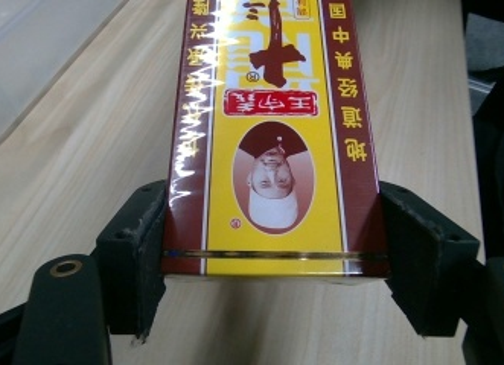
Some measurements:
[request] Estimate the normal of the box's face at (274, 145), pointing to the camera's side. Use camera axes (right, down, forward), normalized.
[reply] (0.03, -0.37, -0.93)
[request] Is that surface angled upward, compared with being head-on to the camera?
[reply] Yes.
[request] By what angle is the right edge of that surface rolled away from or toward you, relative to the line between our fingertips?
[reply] 0°.
